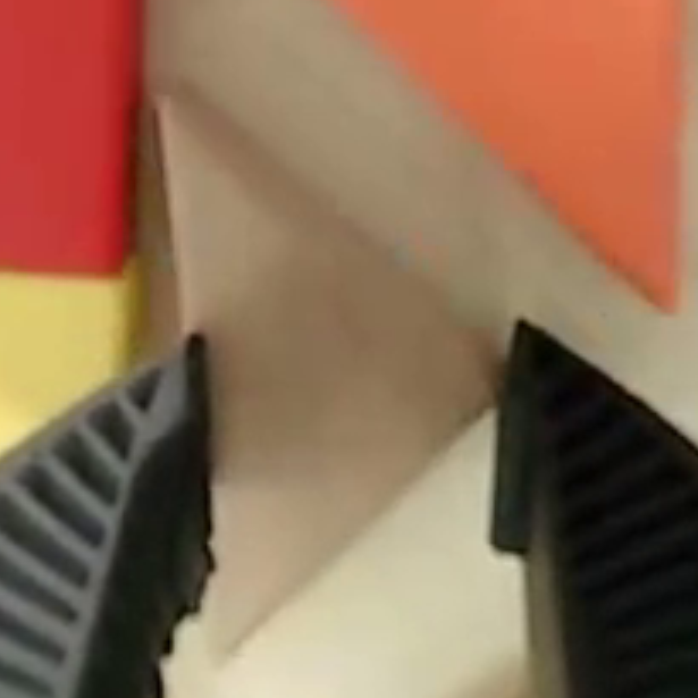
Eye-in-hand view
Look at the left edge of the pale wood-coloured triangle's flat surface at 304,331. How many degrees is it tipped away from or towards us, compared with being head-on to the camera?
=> 3 degrees towards
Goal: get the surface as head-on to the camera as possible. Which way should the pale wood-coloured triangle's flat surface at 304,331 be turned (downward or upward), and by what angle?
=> turn it 13 degrees up
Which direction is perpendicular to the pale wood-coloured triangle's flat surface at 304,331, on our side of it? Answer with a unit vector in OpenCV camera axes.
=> [0.08, 0.23, -0.97]
